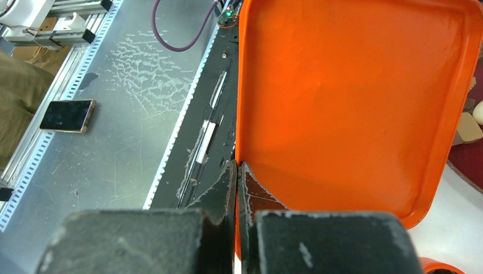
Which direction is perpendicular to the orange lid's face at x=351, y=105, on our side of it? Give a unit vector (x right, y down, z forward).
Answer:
(0.26, 0.33, -0.91)
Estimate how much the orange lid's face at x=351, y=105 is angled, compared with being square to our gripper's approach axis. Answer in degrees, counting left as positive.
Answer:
-17
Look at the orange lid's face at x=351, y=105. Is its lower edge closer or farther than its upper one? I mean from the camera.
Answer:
farther
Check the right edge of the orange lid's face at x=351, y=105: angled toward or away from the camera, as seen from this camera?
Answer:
away
